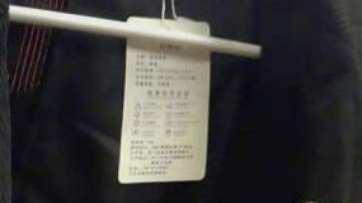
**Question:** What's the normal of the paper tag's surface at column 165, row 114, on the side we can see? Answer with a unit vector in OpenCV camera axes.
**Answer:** (0.50, 0.02, -0.86)

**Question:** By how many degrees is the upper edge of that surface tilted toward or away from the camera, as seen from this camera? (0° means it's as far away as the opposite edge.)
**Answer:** 4 degrees toward the camera

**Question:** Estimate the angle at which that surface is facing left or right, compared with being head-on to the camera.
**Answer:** 28 degrees right

